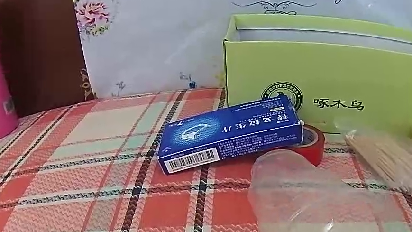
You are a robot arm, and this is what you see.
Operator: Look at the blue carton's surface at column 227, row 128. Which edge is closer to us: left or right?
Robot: Right
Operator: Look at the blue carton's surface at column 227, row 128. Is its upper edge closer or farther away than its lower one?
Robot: Farther away
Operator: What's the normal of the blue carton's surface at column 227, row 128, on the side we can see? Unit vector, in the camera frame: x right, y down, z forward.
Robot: (-0.29, -0.86, -0.43)
